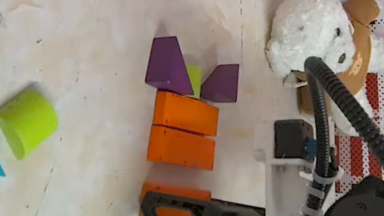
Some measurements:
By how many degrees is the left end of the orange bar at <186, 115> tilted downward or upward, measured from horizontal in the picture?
15° up
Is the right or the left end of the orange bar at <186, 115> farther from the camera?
right
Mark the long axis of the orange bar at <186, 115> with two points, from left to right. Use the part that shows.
<153, 106> and <219, 123>
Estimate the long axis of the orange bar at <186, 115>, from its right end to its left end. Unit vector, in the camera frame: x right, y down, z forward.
x=-0.61, y=-0.16, z=-0.78
